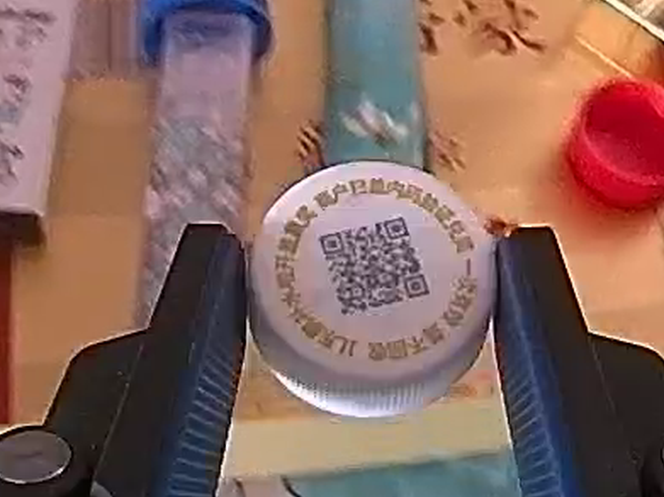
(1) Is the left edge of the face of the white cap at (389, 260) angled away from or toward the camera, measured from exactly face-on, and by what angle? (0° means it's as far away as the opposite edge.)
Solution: 7° toward the camera
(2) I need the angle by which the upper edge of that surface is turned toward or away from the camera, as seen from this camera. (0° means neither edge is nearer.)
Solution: 22° away from the camera
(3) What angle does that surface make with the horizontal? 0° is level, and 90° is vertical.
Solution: 9°
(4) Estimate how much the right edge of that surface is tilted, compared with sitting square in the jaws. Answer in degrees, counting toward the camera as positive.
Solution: -5
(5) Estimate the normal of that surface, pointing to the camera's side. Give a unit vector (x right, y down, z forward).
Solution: (0.07, -0.38, -0.92)
